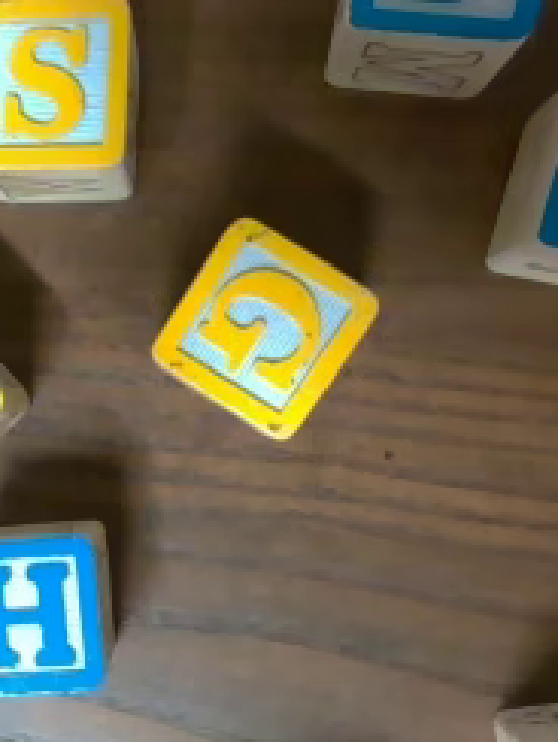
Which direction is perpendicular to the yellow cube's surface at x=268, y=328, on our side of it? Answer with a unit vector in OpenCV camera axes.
[0.08, -0.05, -1.00]
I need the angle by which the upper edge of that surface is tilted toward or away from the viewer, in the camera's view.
5° away
